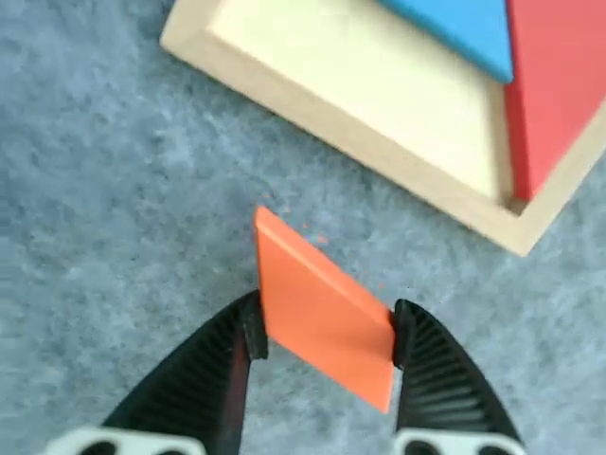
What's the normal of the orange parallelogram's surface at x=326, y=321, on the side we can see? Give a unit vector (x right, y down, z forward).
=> (-0.10, 0.49, -0.87)
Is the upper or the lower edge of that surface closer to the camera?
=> upper
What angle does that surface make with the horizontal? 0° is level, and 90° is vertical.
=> 14°
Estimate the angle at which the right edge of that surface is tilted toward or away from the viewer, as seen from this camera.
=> 4° toward
